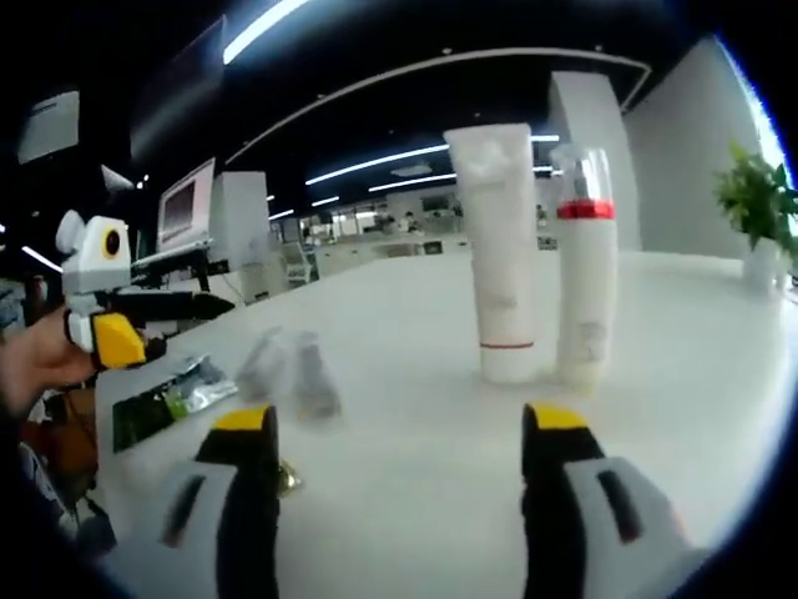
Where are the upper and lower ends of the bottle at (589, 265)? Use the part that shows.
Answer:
(576, 144) and (575, 387)
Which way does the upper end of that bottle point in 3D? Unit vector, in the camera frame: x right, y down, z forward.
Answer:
[-0.07, -0.98, -0.19]
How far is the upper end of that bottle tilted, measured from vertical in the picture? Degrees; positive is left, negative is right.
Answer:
0
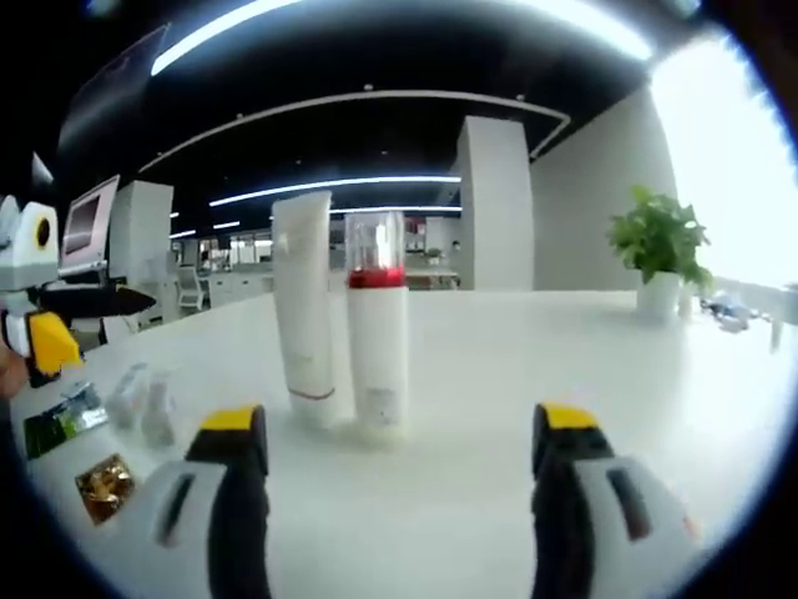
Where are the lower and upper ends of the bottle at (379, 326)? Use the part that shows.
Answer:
(385, 441) and (375, 211)
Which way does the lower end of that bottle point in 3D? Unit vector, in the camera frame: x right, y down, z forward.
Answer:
[0.03, 1.00, 0.08]
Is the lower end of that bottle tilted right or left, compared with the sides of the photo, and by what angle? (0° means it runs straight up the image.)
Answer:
right by 3 degrees
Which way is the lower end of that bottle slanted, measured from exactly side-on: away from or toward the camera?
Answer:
away from the camera
